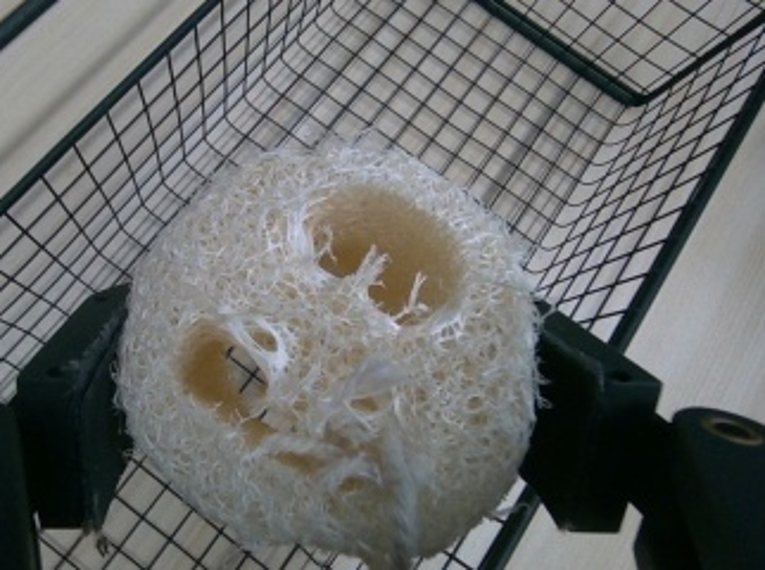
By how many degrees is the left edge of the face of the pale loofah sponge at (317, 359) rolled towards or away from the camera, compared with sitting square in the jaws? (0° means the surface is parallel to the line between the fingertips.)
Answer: Away by 4 deg
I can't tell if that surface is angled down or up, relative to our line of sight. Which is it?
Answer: Up
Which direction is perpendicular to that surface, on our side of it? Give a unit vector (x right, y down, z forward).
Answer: [0.15, -0.33, -0.93]
